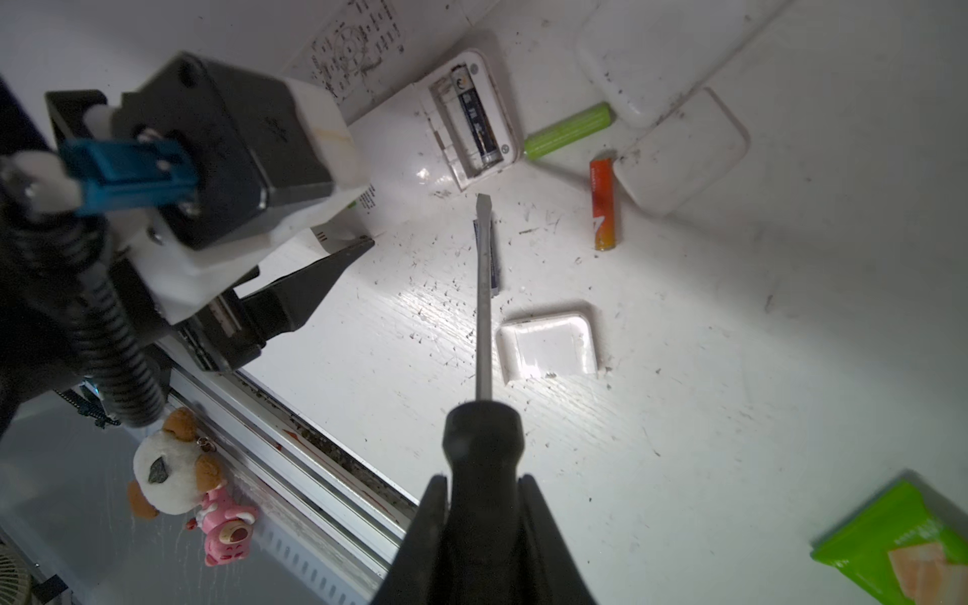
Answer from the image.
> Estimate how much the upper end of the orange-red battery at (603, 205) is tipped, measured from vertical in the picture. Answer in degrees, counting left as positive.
3
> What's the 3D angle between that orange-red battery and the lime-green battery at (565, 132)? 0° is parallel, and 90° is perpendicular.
78°
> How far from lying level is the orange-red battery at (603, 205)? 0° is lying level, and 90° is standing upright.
1°
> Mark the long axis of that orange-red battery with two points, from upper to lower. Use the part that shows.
(600, 159) and (605, 249)
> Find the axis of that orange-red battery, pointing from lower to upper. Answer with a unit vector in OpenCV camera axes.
(-0.11, -0.98, -0.18)
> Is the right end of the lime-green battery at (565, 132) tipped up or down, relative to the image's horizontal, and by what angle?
24° up
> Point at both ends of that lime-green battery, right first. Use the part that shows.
(611, 111) and (523, 151)
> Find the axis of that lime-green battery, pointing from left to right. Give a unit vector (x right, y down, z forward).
(0.91, -0.26, -0.33)
